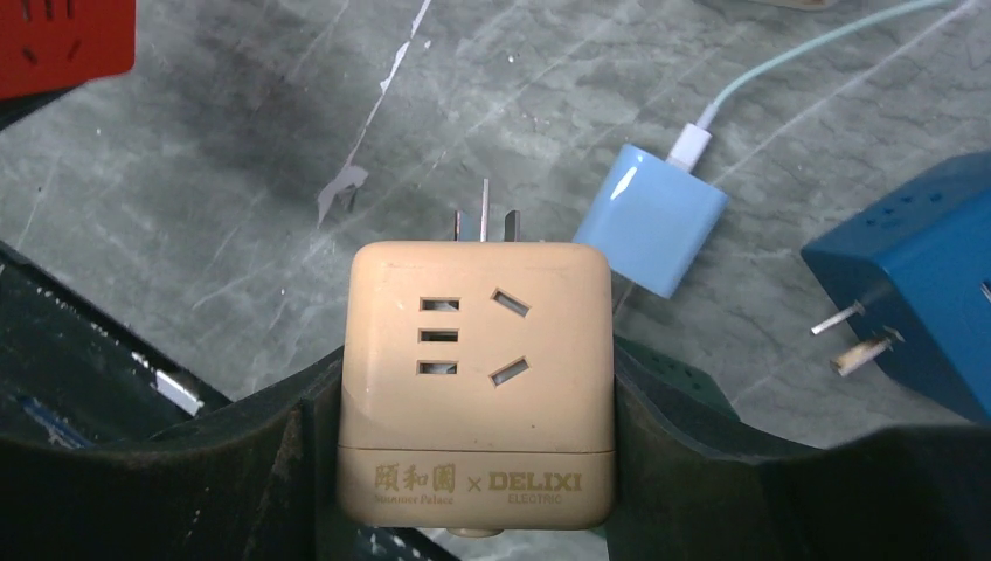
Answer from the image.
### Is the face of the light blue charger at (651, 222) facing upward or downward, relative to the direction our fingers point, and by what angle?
Upward by 43°.

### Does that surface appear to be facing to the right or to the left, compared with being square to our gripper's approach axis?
To the left.

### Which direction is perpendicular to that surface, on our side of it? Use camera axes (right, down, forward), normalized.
[-0.23, 0.12, -0.97]

